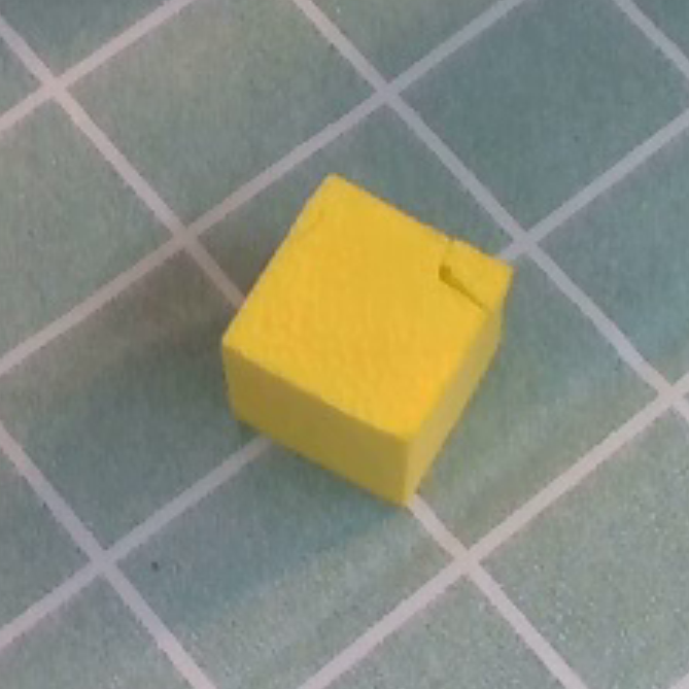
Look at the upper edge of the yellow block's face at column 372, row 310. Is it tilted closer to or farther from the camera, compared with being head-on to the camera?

farther from the camera

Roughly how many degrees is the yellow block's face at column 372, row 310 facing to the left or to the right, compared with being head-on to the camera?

0°

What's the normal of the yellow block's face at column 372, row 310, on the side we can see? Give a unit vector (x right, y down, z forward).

x=-0.02, y=-0.36, z=-0.93

